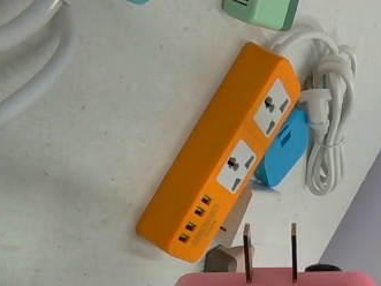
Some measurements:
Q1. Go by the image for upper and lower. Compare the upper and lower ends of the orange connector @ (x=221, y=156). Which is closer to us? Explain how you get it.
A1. Ends: lower (x=164, y=251); upper (x=282, y=56)
Axis, upper to lower (right, down, forward): (-0.53, 0.84, -0.13)
Result: lower

